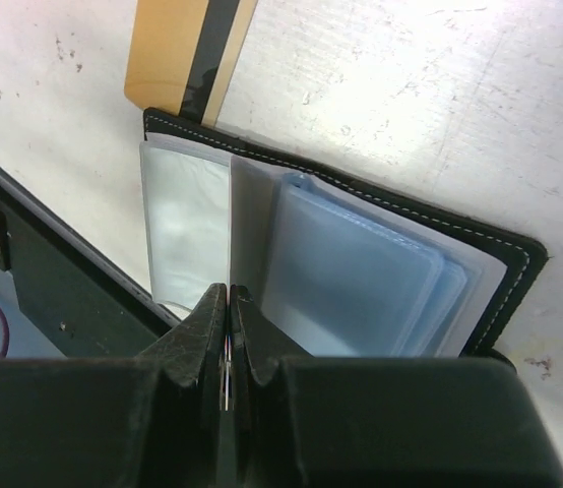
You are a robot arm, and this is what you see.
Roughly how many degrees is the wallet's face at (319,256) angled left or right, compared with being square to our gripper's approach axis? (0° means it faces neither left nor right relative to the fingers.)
43 degrees left.
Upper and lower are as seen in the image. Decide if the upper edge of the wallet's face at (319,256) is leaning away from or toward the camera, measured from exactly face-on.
Toward.
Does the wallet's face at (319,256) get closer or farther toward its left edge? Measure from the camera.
Farther.
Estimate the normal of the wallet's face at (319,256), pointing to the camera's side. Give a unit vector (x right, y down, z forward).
(-0.57, 0.37, -0.73)
